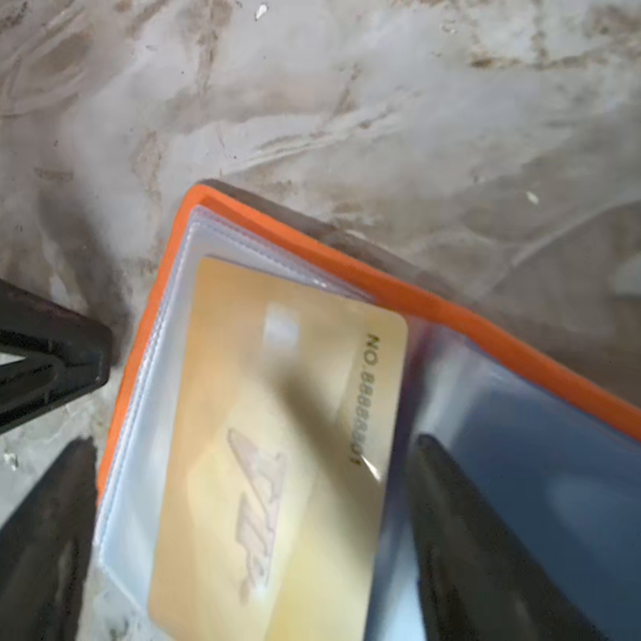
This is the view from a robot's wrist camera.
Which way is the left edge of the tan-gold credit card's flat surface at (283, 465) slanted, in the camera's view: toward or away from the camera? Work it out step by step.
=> Normal (right, down, forward): [-0.45, 0.13, -0.89]
Result: Away from the camera
